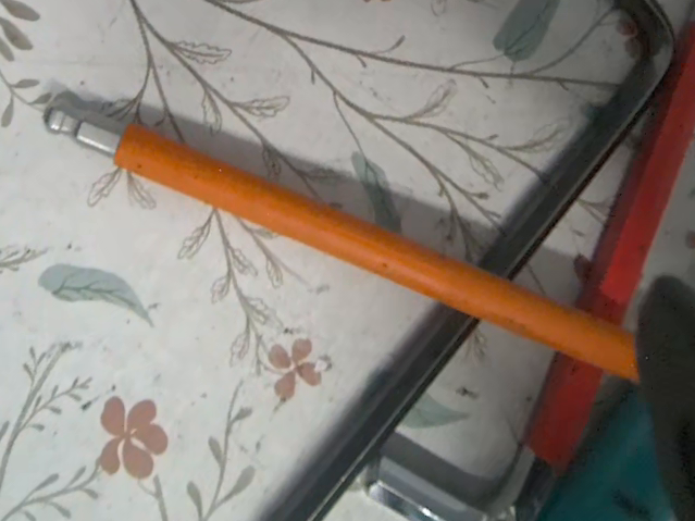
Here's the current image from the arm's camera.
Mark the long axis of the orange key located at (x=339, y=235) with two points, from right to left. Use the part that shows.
(x=638, y=360) and (x=83, y=128)
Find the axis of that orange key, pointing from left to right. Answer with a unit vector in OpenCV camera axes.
(0.92, 0.31, 0.24)
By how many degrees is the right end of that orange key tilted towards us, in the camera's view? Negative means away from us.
-15
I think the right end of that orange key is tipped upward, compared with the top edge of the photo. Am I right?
no
